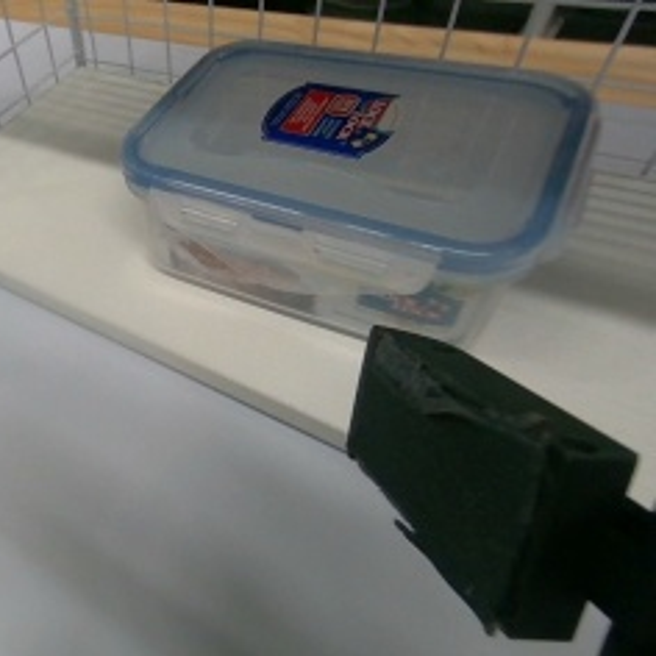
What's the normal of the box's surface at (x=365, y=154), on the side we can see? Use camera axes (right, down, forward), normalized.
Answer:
[0.11, -0.64, -0.76]
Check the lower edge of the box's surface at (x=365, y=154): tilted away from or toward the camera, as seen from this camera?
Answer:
Toward.
